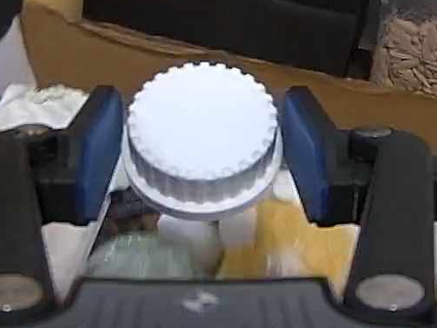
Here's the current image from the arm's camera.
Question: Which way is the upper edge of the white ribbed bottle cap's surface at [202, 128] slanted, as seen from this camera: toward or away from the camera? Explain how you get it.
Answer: Normal (right, down, forward): x=0.03, y=-0.62, z=-0.78
Result: away

